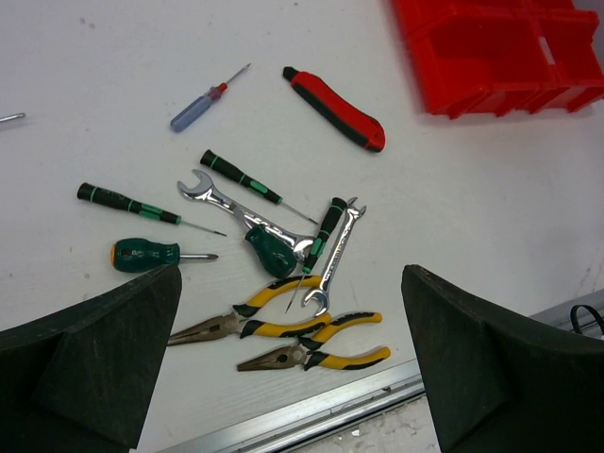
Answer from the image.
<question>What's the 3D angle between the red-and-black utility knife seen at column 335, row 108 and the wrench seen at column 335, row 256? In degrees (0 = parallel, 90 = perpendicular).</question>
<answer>75°</answer>
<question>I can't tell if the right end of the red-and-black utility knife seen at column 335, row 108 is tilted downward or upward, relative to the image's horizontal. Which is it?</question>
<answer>downward</answer>
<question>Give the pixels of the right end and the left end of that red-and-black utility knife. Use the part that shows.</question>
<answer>column 382, row 147 and column 285, row 66</answer>
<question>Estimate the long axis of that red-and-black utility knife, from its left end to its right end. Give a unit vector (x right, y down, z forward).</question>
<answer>[0.77, 0.64, -0.02]</answer>
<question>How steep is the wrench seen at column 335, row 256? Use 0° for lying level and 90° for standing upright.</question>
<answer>1°</answer>
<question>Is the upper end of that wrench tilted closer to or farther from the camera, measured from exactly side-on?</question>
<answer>farther from the camera</answer>
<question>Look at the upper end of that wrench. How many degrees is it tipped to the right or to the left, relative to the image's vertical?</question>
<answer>22° to the right</answer>
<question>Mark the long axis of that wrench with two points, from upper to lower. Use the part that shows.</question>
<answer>column 358, row 198 and column 312, row 315</answer>
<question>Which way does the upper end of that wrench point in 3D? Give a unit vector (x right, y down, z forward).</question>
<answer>[0.38, -0.85, 0.37]</answer>
